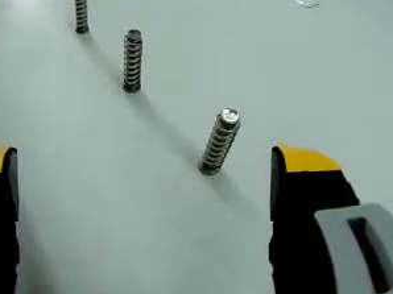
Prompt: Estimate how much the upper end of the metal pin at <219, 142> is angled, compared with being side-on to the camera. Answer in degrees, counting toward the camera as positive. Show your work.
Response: Ends: upper <232, 109>; lower <206, 175>
Axis, lower to upper (right, down, forward): x=0.16, y=-0.56, z=-0.81
Result: 53

